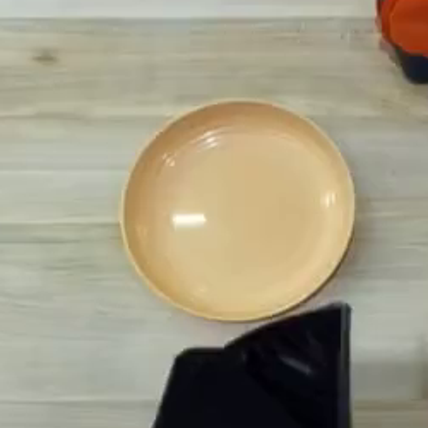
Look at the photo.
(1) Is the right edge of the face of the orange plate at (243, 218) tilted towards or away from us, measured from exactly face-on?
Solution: Towards.
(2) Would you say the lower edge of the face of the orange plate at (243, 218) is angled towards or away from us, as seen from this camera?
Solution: Towards.
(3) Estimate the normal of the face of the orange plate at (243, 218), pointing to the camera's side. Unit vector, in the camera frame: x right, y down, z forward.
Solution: (-0.21, -0.33, -0.92)
